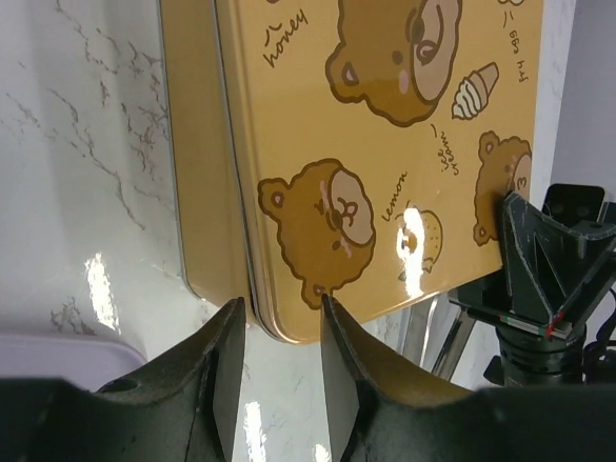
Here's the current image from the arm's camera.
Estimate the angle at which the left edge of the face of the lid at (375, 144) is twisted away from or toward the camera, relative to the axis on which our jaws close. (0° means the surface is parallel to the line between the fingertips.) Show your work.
Normal (right, down, forward): [0.55, 0.14, -0.82]
Line between the fingertips: [1.00, 0.00, 0.05]
Result: 30 deg toward.

